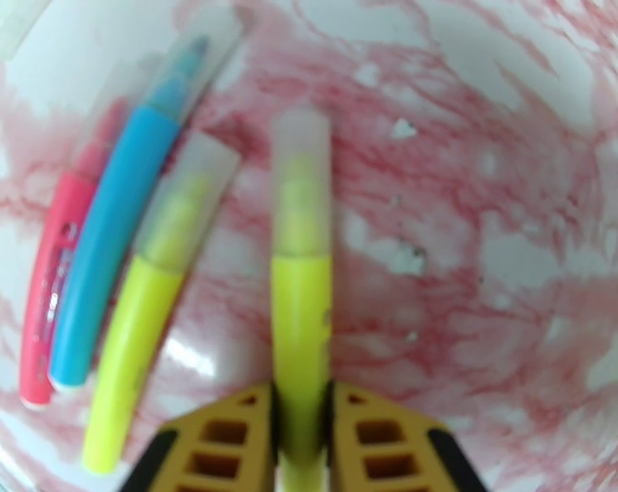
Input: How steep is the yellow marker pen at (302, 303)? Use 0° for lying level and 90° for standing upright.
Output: 4°
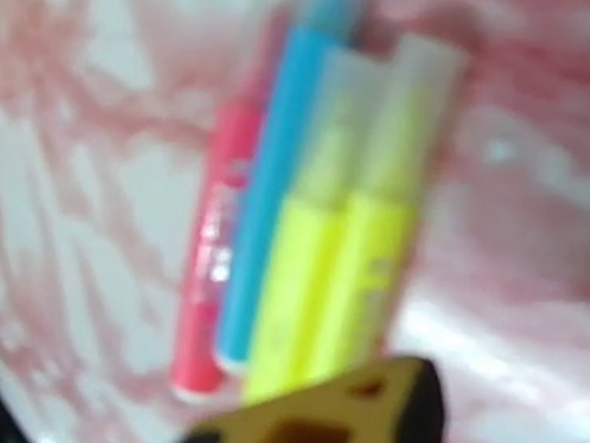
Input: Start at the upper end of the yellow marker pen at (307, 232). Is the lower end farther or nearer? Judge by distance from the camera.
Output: farther
